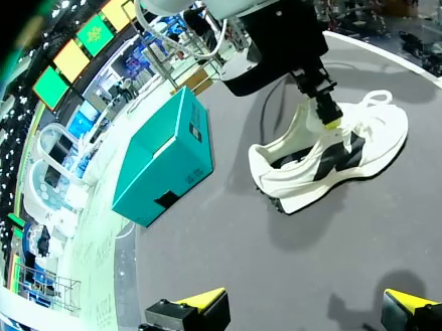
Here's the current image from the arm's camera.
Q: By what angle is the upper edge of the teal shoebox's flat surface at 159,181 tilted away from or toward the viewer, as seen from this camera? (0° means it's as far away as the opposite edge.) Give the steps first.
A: Normal (right, down, forward): [0.16, 0.62, -0.77]
Result: Toward by 42°.
